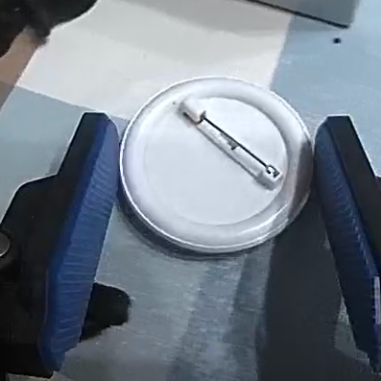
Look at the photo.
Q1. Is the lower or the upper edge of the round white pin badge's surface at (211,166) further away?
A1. upper

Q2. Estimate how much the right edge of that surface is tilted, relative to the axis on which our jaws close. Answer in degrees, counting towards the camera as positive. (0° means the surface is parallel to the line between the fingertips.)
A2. 2

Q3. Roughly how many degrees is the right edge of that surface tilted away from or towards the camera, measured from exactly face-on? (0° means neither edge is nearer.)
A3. 3 degrees towards

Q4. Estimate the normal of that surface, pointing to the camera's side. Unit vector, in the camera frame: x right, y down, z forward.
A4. (-0.08, -0.29, -0.96)

